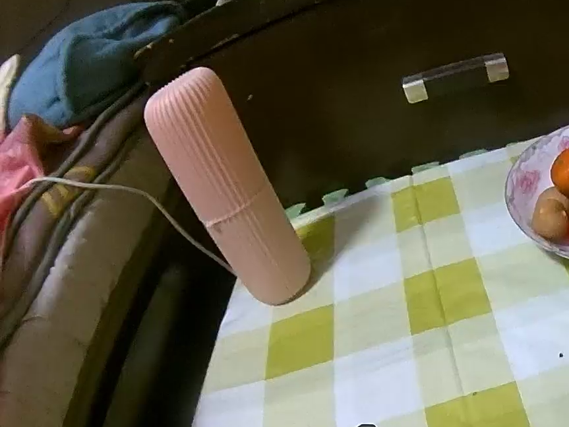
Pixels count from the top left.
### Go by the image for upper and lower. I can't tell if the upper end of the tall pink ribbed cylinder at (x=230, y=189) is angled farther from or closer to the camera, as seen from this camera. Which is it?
closer

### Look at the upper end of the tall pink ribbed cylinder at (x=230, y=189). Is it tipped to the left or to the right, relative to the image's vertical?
left

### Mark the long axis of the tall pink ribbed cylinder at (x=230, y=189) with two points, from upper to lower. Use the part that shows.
(x=177, y=78) and (x=292, y=298)

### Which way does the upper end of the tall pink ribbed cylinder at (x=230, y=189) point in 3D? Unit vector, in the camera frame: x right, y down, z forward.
[-0.42, -0.79, -0.44]

